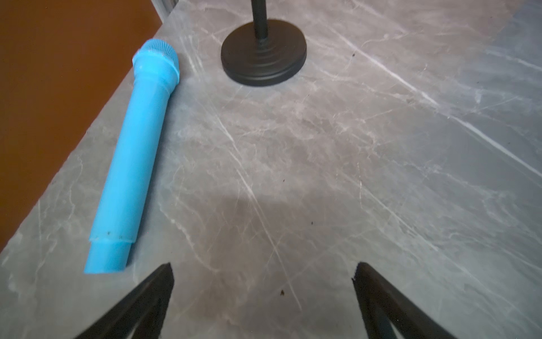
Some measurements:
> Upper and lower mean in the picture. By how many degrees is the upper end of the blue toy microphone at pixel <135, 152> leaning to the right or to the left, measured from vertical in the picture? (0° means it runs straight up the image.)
Right by 15°.
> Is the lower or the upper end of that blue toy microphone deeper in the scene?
Upper.
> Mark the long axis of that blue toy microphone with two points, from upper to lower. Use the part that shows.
<164, 41> and <103, 273>
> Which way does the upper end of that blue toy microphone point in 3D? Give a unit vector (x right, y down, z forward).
[-0.03, -0.92, 0.38]
